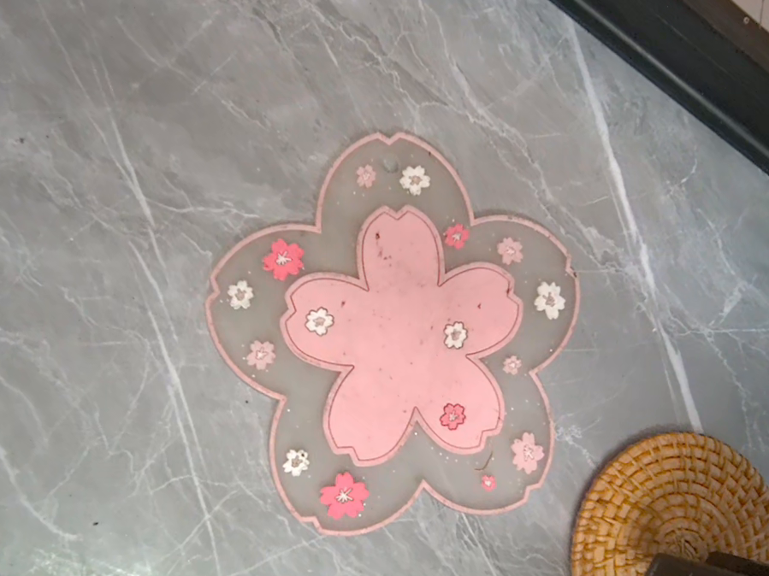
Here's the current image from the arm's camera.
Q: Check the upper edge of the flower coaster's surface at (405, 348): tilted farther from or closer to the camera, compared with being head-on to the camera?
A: Farther.
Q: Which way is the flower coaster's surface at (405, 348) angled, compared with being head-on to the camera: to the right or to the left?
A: Right.
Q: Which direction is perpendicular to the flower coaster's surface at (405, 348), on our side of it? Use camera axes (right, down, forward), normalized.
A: [0.16, -0.23, -0.96]
